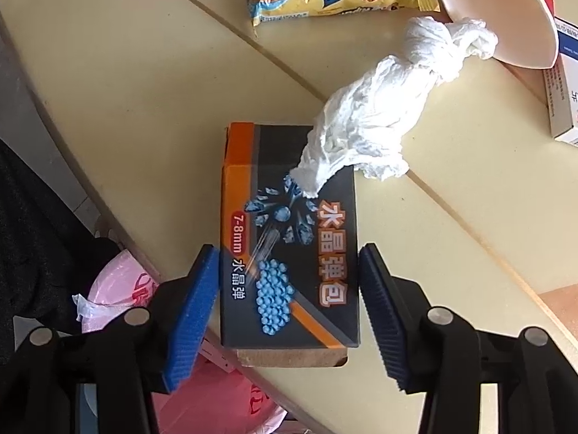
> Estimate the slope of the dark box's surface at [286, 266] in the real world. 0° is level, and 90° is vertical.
5°
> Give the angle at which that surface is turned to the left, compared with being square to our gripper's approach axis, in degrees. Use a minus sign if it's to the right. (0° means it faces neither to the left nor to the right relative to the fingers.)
-2
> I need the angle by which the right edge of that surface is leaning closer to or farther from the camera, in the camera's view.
1° farther from the camera
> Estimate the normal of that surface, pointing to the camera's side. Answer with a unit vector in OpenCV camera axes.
[0.03, -0.18, -0.98]
